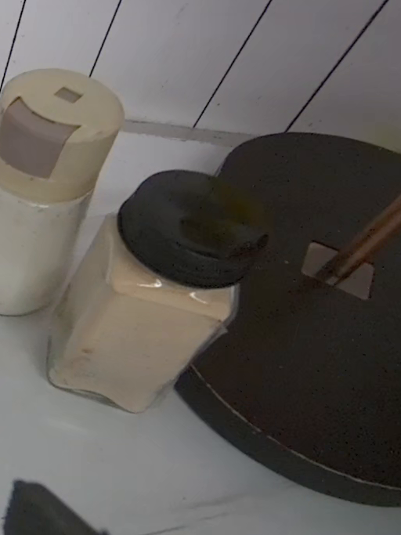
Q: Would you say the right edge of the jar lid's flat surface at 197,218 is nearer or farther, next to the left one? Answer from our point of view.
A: Farther
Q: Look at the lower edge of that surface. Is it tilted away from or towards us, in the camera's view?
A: Towards
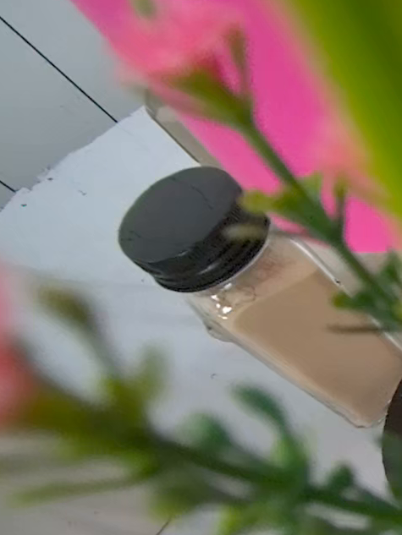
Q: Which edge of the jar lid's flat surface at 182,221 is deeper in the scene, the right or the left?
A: Left
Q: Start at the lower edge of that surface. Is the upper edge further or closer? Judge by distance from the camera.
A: Further
